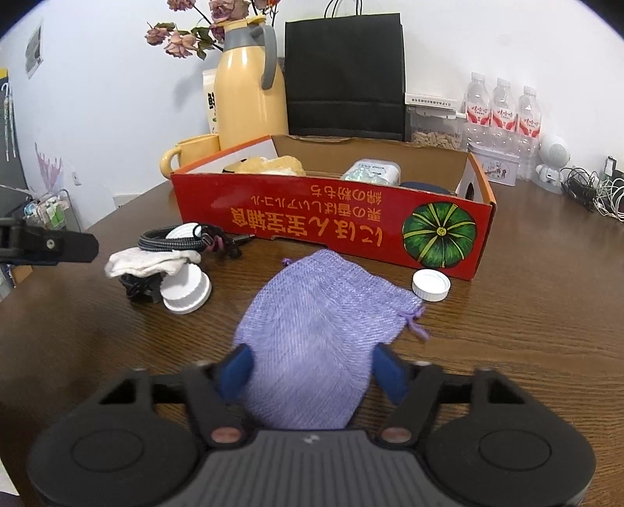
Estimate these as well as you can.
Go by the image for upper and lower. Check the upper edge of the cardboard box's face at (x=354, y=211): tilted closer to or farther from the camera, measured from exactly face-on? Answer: Closer to the camera
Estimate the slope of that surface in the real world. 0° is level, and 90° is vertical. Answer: 87°
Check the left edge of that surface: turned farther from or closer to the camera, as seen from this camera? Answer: Farther from the camera
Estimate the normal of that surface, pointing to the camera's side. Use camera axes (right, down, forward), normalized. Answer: (-0.40, 0.53, -0.74)
